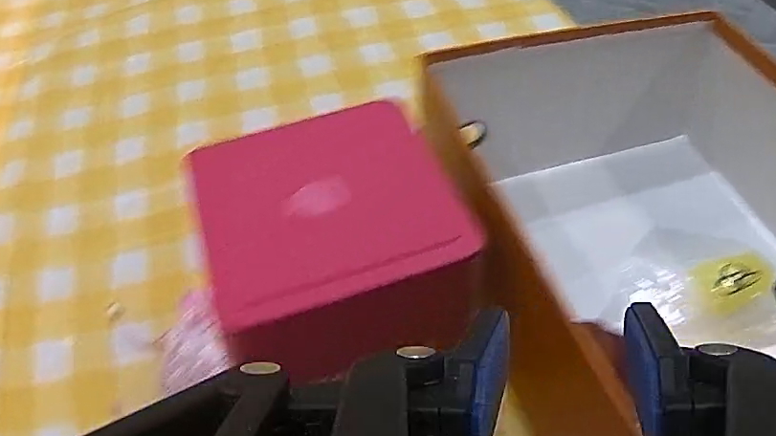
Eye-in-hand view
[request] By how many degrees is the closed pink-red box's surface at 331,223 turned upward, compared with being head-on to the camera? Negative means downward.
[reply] 43
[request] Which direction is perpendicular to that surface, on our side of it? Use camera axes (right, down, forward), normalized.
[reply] [-0.07, -0.68, -0.73]
